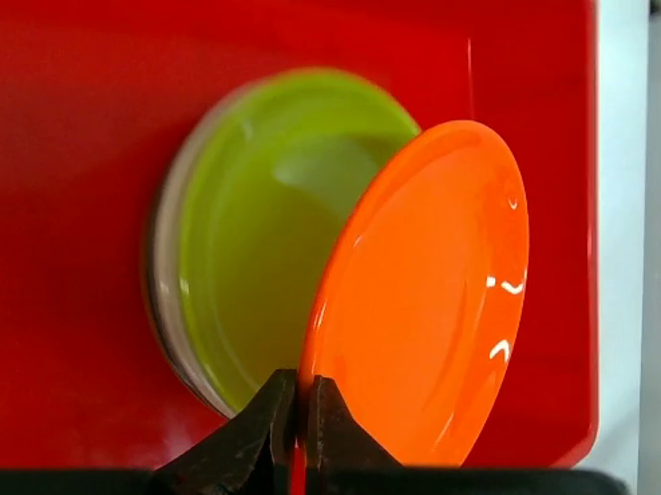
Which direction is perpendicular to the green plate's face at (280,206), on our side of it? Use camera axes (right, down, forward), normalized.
[0.66, -0.04, -0.75]
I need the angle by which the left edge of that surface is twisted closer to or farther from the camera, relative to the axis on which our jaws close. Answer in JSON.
{"direction": "closer", "degrees": 41}
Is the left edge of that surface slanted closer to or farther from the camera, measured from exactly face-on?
closer
